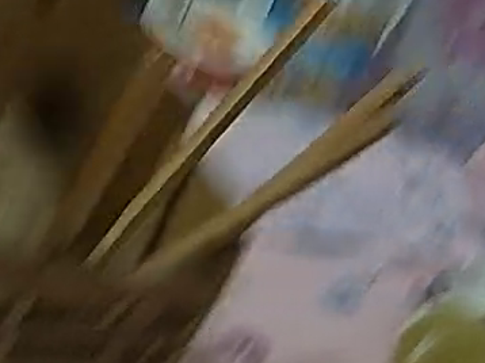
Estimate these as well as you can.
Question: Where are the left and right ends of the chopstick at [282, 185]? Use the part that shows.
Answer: [138, 284] and [421, 81]

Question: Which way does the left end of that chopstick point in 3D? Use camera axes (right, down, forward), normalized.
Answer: x=-0.77, y=0.54, z=0.33

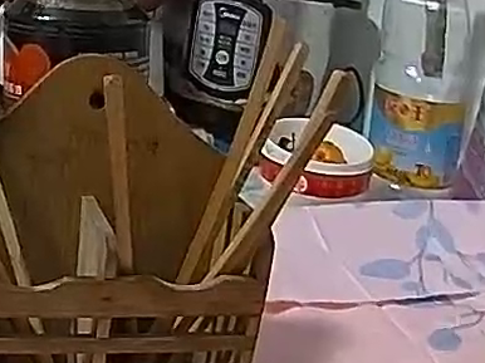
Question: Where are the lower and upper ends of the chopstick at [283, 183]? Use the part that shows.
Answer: [211, 292] and [349, 71]

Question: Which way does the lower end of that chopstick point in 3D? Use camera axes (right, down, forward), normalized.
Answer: x=-0.51, y=0.79, z=0.35

